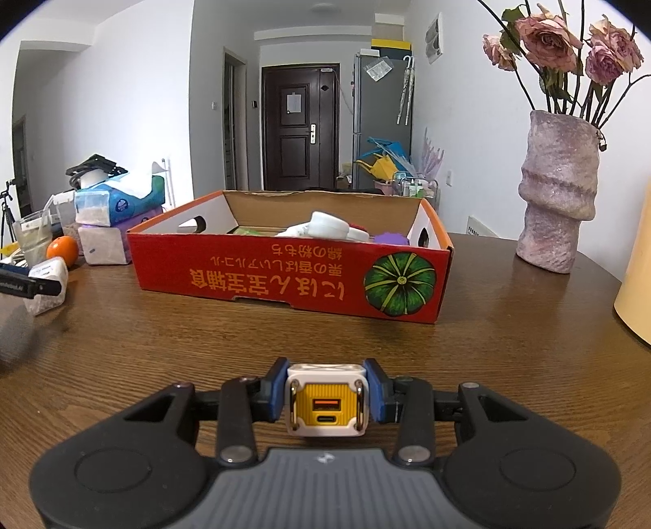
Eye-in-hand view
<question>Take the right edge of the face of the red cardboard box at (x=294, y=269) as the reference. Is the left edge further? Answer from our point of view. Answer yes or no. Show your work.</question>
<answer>Normal (right, down, forward): [-0.20, 0.44, -0.88]
Result: yes</answer>
